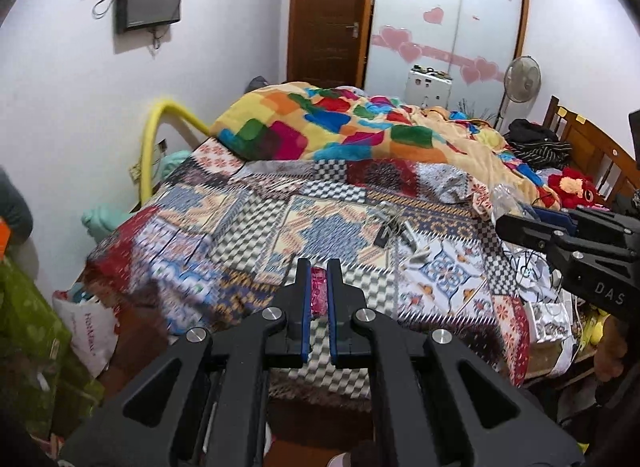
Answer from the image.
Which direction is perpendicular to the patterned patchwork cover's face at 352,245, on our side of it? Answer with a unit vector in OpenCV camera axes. x=0.05, y=-0.68, z=-0.73
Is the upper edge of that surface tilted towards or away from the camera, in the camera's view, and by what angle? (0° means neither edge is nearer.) 41° away from the camera
